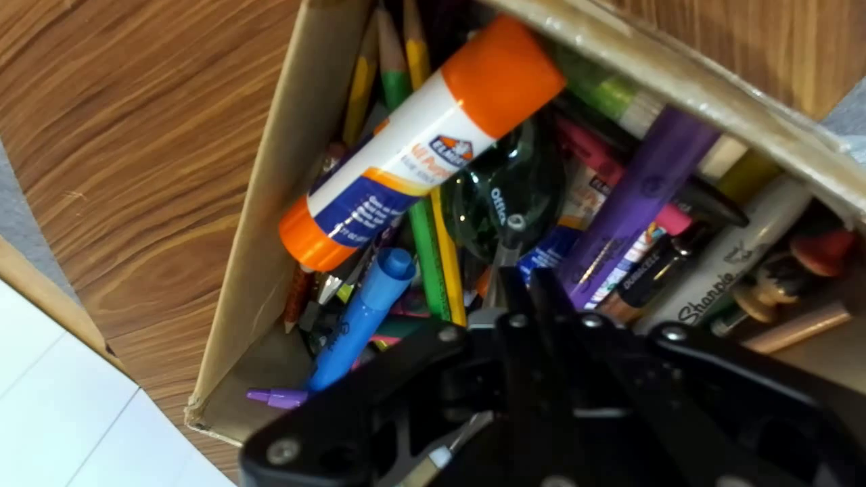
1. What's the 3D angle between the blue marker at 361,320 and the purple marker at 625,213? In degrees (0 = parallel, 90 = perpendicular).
9 degrees
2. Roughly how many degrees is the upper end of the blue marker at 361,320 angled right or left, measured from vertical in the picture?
right by 33 degrees
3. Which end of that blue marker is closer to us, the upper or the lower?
upper
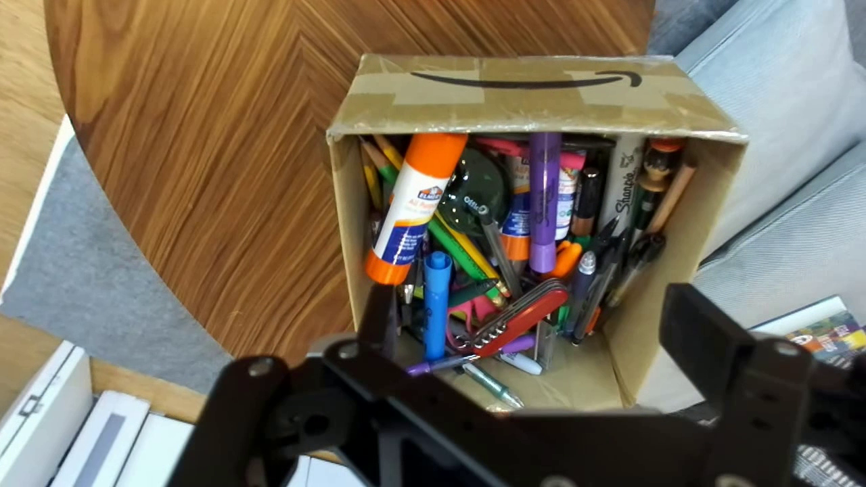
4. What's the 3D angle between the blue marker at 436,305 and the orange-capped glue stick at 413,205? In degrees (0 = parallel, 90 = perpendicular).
21 degrees
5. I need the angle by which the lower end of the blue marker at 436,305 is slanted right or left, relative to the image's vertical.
left by 2 degrees
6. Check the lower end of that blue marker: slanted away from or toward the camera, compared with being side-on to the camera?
away
